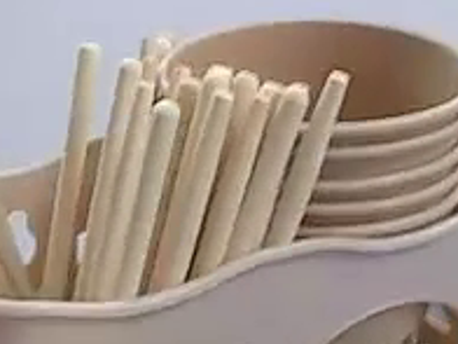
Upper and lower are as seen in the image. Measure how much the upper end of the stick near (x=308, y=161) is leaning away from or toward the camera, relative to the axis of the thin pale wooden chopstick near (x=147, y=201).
Toward by 5°.
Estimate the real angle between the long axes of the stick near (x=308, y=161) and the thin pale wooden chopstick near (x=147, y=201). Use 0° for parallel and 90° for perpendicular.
6°.
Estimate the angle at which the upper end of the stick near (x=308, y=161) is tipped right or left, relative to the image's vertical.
Right by 20°.
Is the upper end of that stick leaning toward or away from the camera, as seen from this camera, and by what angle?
Toward by 19°.
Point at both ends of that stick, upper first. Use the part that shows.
(x=340, y=70) and (x=276, y=249)
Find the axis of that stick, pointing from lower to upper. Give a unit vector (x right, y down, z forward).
x=0.28, y=-0.90, z=-0.35
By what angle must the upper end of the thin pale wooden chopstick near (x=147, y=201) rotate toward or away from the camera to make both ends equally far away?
Turn it away from the camera by 18°.
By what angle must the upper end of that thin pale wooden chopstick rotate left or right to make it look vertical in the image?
Turn it left by 13°.
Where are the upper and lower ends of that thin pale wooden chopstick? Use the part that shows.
(x=171, y=101) and (x=124, y=300)
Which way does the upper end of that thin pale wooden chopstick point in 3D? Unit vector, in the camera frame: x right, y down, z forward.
x=0.23, y=-0.94, z=-0.26
